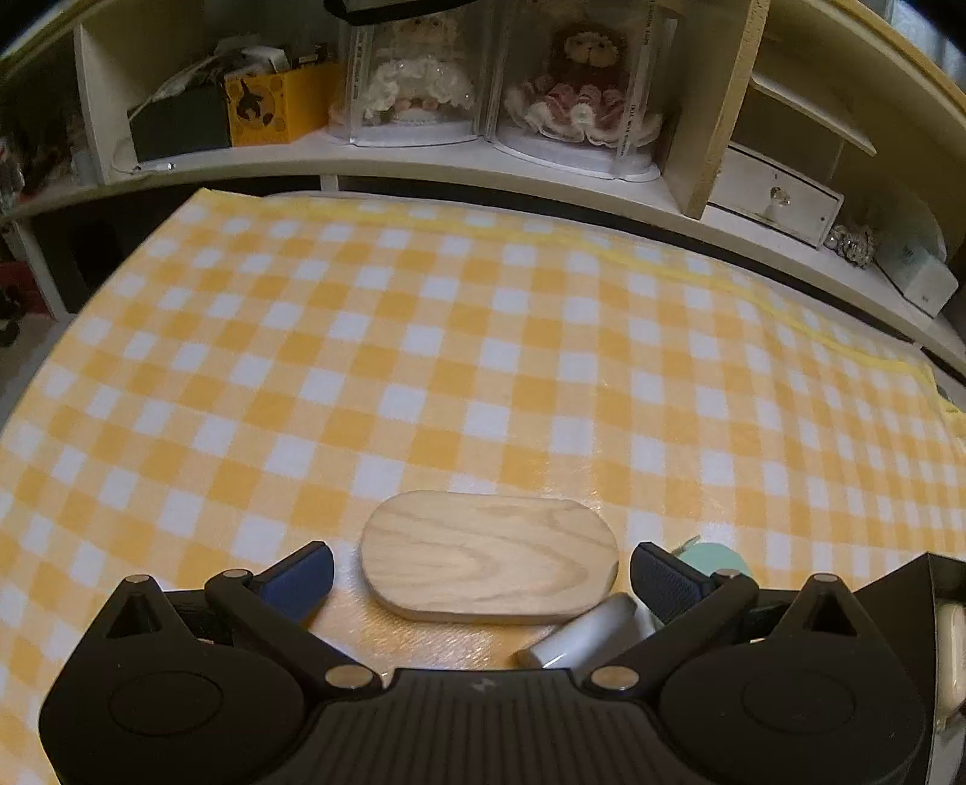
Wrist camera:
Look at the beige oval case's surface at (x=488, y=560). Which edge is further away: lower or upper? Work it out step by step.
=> Normal (right, down, forward): (0.13, -0.57, -0.81)
Result: the upper edge
